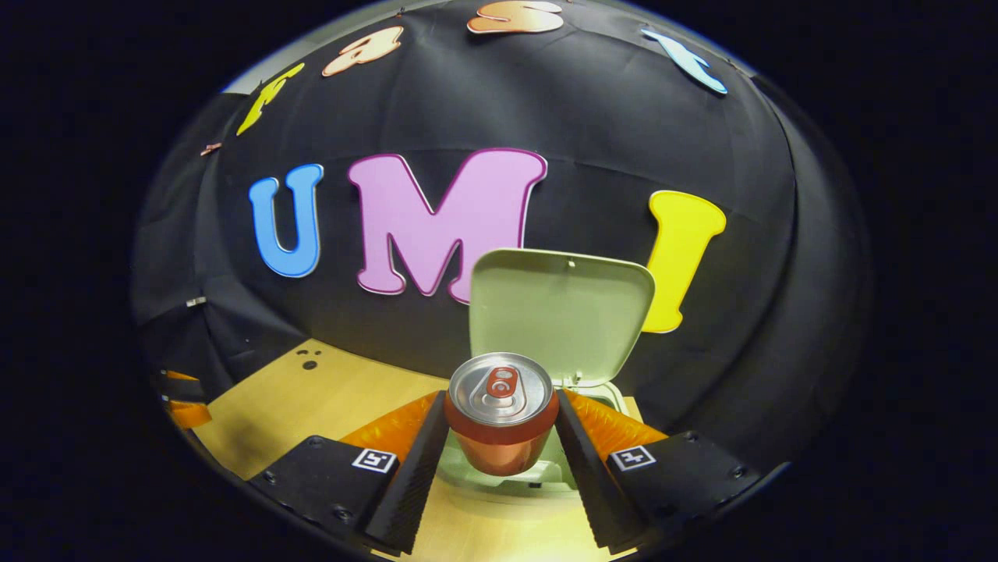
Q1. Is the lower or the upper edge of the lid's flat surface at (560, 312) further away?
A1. Lower.

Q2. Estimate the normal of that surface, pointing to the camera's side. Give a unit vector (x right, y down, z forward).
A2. (-0.20, 0.41, -0.89)

